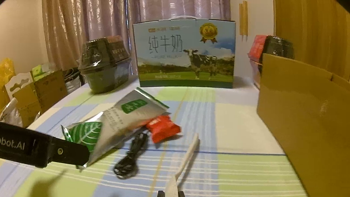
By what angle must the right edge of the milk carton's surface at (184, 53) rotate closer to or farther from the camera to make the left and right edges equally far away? turn it farther from the camera by 4 degrees
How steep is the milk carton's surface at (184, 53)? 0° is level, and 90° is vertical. 90 degrees
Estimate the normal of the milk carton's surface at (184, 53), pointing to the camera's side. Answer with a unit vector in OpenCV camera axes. x=-0.13, y=0.37, z=-0.92
